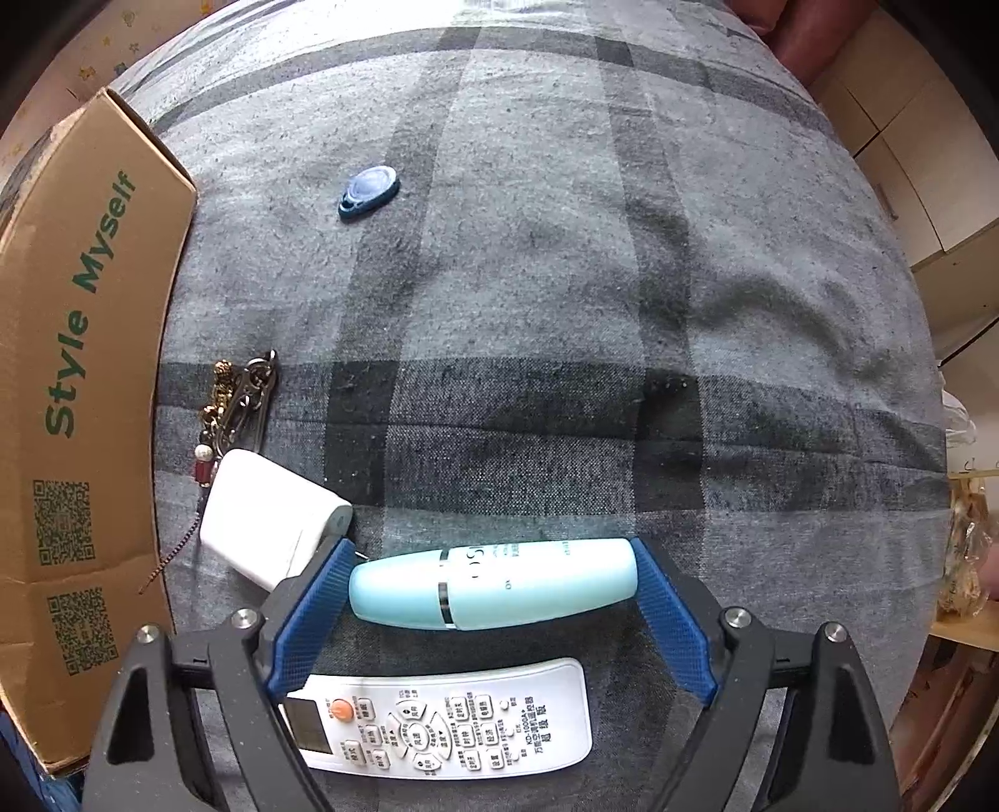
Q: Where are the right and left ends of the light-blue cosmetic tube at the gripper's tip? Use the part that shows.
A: (638, 568) and (347, 592)
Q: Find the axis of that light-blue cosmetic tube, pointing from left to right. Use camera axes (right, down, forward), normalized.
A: [1.00, -0.10, 0.01]
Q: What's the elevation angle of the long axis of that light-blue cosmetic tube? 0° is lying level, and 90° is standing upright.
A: 0°.
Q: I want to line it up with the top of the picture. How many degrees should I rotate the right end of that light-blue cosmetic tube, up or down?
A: Turn it down by 5°.
